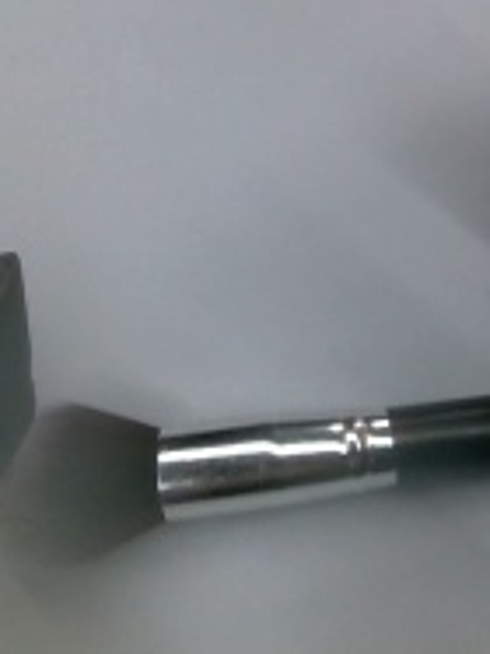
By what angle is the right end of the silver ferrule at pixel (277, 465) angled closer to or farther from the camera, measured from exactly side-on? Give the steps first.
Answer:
Ends: right (393, 447); left (158, 483)
Axis, left to right (right, down, forward): (0.99, -0.13, -0.01)
Result: Farther by 1 degree.
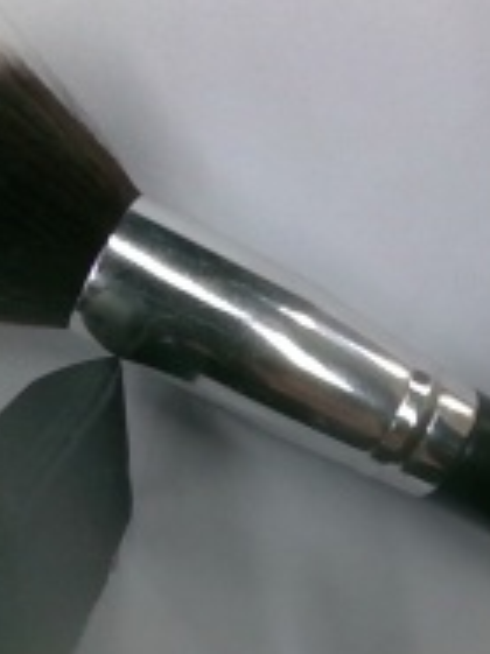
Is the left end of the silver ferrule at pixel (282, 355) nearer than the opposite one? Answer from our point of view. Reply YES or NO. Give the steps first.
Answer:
Ends: left (102, 252); right (458, 456)
Axis, right to left (right, down, forward): (-0.86, -0.50, -0.08)
Result: YES
